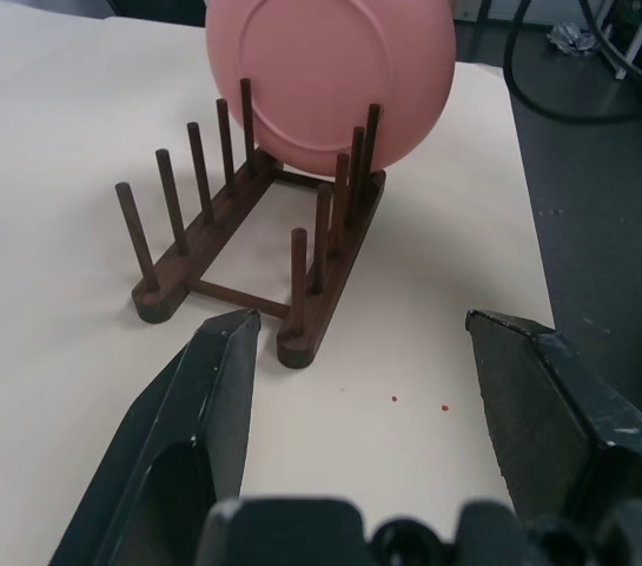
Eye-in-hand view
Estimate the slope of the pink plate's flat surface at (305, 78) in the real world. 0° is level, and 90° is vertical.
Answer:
86 degrees.
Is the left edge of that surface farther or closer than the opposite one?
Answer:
Farther.
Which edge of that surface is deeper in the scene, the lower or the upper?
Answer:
Lower.
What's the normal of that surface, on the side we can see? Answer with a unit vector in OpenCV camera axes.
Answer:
[-0.27, 0.63, -0.73]
